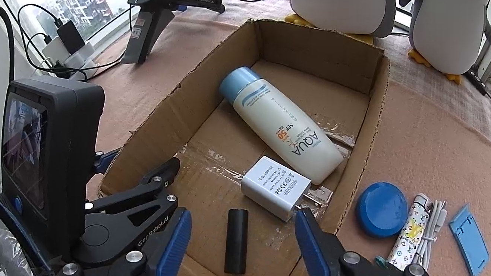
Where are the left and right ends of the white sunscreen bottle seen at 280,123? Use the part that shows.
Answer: 226,75 and 331,173
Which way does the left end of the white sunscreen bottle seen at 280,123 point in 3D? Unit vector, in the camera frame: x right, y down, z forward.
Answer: [-0.64, -0.66, 0.39]
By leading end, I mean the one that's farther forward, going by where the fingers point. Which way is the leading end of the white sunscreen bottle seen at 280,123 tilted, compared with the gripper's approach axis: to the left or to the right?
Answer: Left.
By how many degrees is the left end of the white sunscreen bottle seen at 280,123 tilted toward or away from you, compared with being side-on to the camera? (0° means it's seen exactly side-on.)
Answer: Away by 22 degrees.
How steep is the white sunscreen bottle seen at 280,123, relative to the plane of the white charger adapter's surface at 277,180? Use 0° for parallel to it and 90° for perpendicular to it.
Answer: 13 degrees.
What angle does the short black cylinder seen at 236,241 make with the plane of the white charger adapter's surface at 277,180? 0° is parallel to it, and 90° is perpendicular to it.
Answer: 15 degrees.
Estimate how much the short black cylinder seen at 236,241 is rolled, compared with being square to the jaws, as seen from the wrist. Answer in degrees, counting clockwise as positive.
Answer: 2
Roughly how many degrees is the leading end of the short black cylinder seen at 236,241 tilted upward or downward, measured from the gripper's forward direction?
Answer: Up by 48 degrees.
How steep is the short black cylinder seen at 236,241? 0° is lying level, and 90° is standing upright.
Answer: 2 degrees.
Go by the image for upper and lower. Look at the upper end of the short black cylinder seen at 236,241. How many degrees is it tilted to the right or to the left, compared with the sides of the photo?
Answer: Right by 2 degrees.
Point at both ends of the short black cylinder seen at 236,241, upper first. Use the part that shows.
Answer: 237,208 and 235,274
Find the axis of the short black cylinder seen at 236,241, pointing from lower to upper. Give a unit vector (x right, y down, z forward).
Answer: [0.02, -0.86, 0.51]
